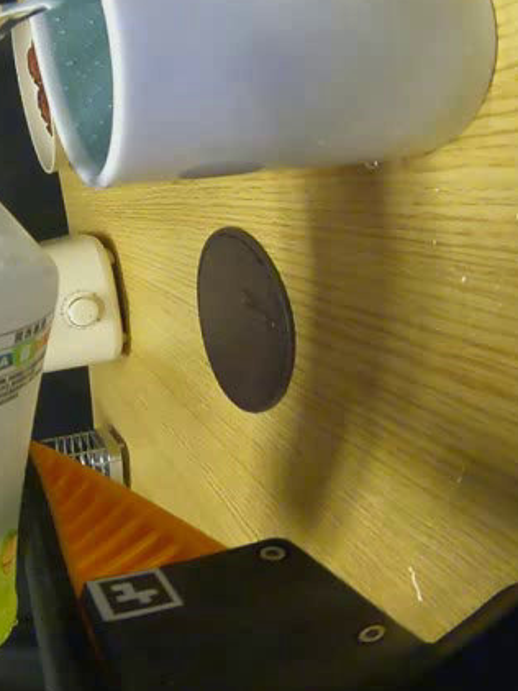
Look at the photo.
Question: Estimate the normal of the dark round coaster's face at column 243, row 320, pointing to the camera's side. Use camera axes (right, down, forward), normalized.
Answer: [-0.85, 0.21, -0.48]

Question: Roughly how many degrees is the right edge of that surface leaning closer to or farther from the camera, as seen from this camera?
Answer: Closer by 62 degrees.

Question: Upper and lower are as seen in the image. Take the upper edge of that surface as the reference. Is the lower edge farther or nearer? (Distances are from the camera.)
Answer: Farther.

